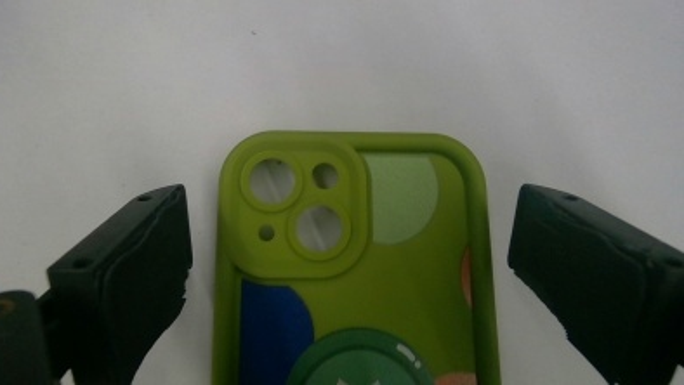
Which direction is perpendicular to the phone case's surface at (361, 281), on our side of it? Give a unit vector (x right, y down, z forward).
(0.11, -0.10, -0.99)
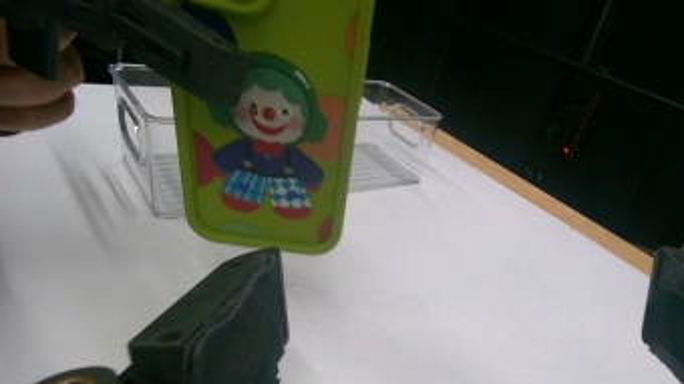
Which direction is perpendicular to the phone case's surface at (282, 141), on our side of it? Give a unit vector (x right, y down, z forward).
(-0.08, 0.49, -0.87)
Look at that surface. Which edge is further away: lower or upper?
the lower edge
